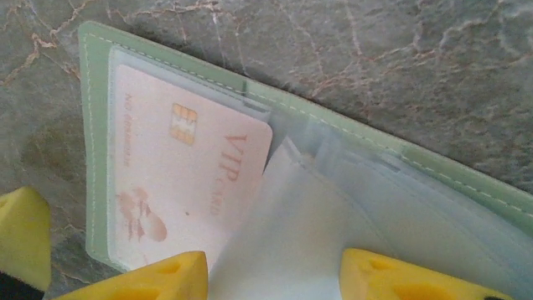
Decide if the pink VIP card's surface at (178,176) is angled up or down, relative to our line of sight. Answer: Down.
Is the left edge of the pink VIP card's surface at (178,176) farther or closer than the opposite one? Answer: Farther.
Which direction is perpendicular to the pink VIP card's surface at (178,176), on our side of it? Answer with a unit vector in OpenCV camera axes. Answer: (-0.45, 0.36, -0.82)
